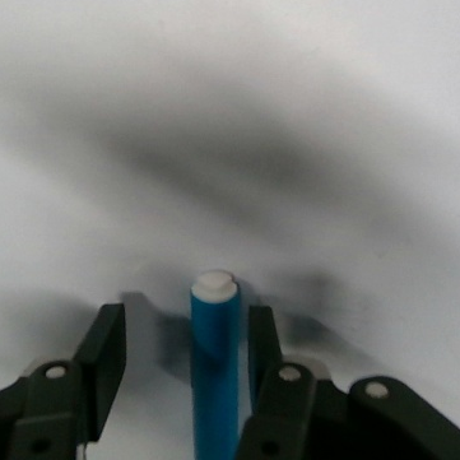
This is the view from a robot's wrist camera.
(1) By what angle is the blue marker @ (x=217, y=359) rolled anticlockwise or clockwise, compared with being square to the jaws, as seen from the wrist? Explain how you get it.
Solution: Ends: lower (x=217, y=459); upper (x=216, y=271)
Axis, upper to lower (right, down, forward): x=0.00, y=0.95, z=0.30
Fingers: x=-0.02, y=-0.26, z=0.97
Result: 0 degrees
